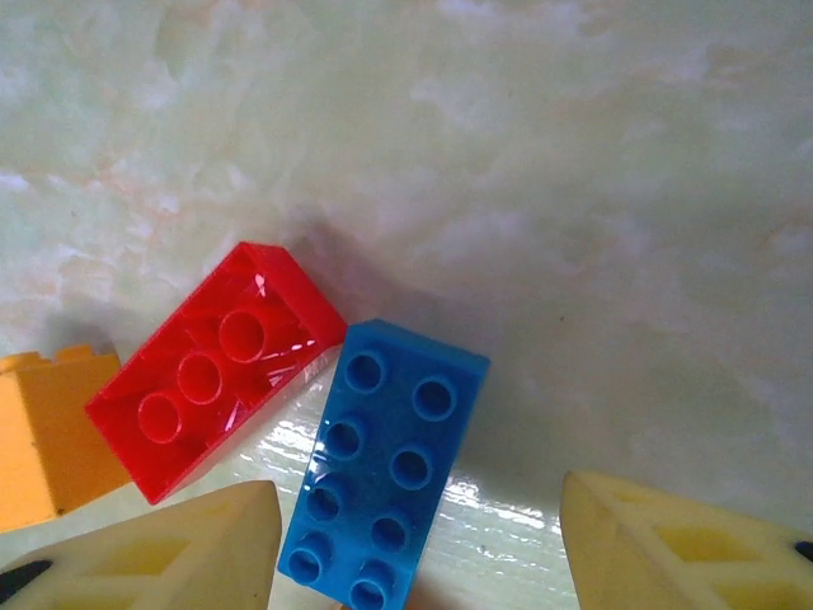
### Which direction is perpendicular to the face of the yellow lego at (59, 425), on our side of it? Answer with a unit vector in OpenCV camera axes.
(0.90, -0.28, -0.33)

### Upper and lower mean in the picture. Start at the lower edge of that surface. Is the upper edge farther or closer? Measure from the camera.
farther

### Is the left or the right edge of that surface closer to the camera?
left

